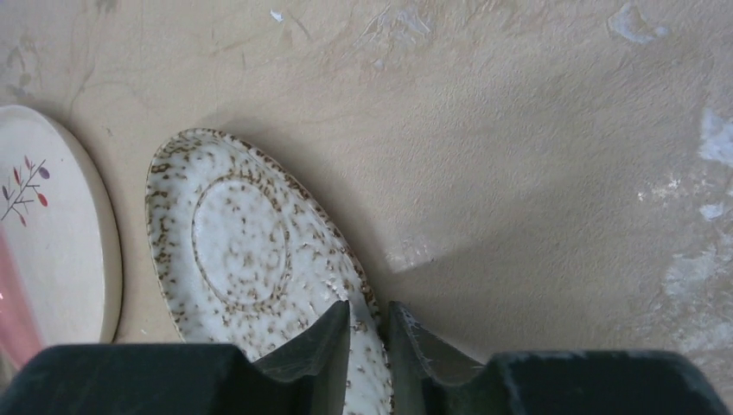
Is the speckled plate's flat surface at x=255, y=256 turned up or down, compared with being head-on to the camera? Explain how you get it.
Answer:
Normal (right, down, forward): x=-0.48, y=0.11, z=-0.87
Result: Down
